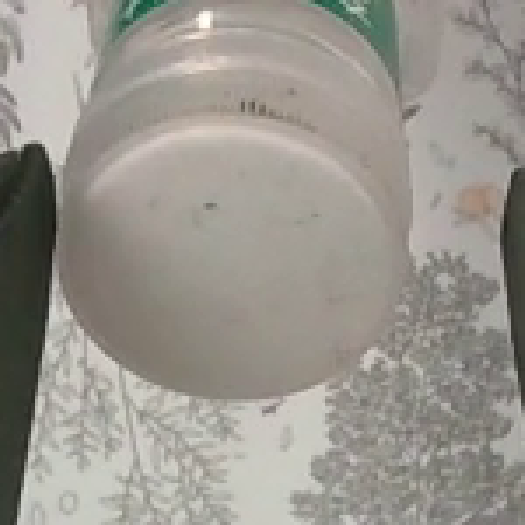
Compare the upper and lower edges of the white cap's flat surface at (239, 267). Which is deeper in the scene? lower
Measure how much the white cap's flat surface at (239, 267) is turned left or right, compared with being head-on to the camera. 1 deg left
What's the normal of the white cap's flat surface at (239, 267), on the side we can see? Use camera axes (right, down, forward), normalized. [0.01, 0.59, -0.81]
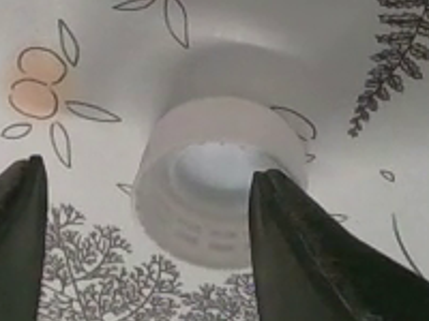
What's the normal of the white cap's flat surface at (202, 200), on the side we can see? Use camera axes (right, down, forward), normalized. [-0.15, 0.64, -0.75]
